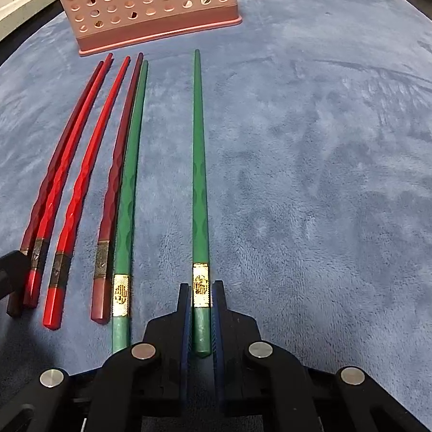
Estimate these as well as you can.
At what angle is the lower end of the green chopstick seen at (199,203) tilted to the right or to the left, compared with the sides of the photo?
To the right by 1 degree
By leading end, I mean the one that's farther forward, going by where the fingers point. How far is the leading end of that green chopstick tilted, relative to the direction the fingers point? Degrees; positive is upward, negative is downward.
43
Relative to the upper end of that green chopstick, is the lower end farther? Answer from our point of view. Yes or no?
No
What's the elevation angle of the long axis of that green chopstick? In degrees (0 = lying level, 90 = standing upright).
1 degree
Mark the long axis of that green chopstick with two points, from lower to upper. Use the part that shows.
(202,357) and (197,49)
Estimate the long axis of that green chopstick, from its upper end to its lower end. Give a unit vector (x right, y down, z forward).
[0.04, 0.84, -0.54]
